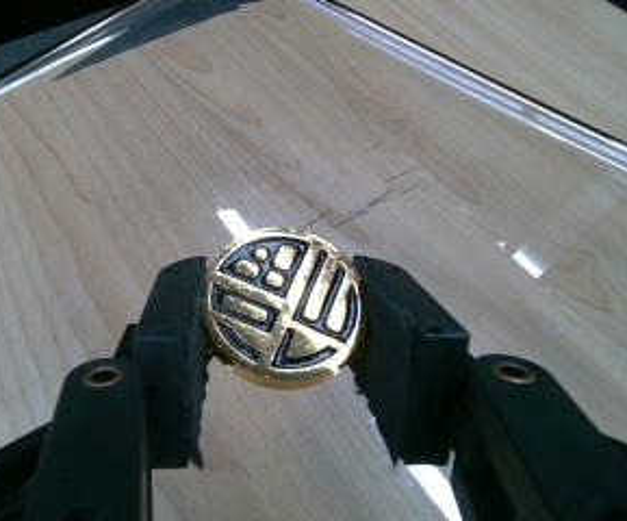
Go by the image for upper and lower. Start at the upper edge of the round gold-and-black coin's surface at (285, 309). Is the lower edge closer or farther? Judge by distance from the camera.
closer
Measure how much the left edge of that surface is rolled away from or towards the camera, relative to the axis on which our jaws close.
2 degrees away
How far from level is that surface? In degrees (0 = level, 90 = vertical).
2 degrees
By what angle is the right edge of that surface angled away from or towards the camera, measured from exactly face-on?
4 degrees away
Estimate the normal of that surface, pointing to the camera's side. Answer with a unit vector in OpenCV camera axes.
x=0.12, y=-0.50, z=-0.86
